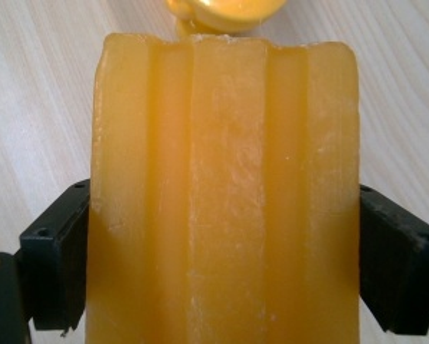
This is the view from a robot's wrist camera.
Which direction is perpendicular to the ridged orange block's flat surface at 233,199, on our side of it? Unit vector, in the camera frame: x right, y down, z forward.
(0.07, -0.06, -1.00)
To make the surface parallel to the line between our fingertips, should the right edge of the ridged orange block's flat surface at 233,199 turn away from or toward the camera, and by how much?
turn it away from the camera by 1 degree
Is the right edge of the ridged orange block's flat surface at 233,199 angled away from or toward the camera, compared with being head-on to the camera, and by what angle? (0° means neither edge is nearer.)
away by 8 degrees
